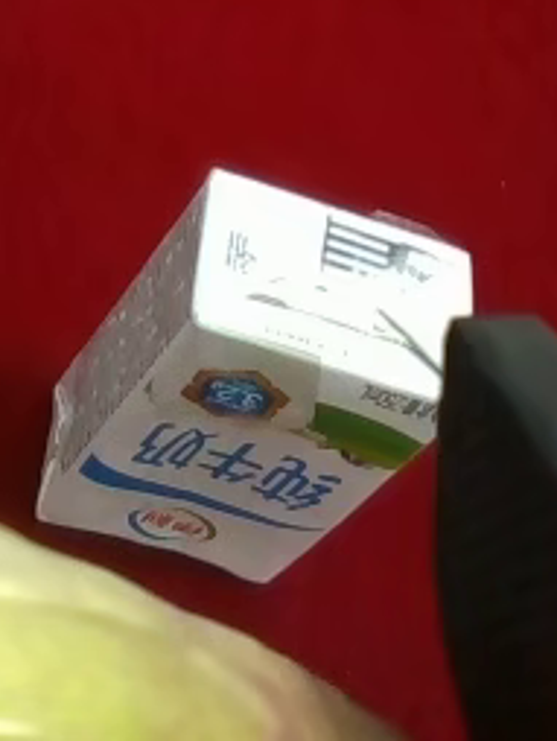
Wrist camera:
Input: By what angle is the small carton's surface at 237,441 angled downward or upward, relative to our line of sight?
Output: Down by 62°.
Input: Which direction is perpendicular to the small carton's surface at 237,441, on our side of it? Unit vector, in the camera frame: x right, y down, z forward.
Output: (-0.05, 0.87, -0.50)
